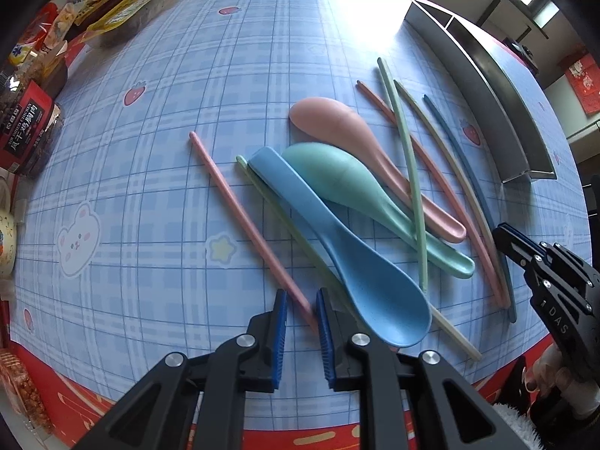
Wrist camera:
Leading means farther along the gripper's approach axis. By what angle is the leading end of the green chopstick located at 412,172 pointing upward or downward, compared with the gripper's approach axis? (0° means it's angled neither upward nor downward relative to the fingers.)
up by 66°
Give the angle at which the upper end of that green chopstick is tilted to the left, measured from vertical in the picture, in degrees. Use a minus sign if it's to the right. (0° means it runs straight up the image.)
11
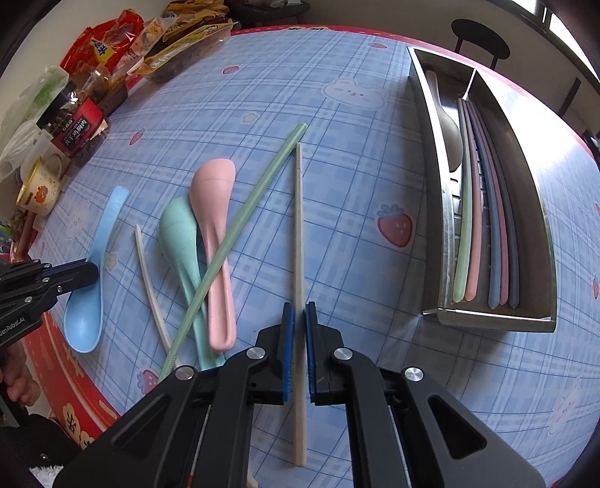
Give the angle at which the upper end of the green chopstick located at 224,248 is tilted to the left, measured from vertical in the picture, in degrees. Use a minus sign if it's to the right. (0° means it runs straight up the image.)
-29
